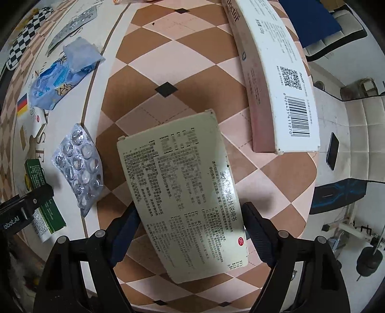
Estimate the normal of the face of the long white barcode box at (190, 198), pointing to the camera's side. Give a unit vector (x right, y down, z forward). (0.03, -0.01, -1.00)
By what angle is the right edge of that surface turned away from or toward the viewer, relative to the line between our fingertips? away from the viewer by 1 degree
